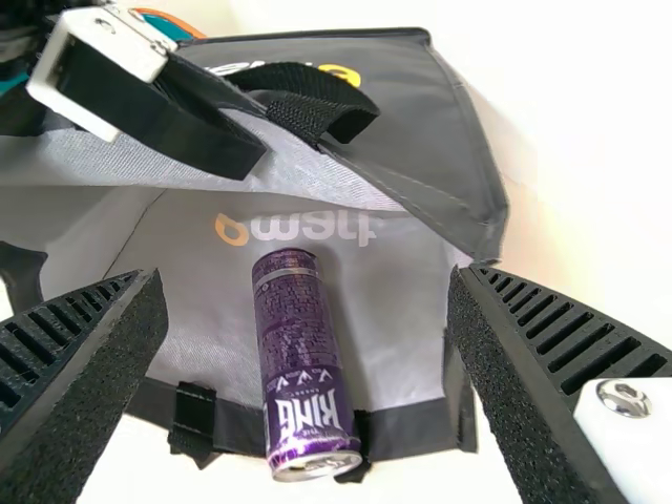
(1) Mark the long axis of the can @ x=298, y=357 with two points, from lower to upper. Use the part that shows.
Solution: x=316, y=479 and x=282, y=249
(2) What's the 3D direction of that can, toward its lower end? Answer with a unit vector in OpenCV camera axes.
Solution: (0.19, 0.73, -0.65)
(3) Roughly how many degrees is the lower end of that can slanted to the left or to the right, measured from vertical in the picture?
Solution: right by 8°
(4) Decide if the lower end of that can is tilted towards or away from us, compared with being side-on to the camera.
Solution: towards
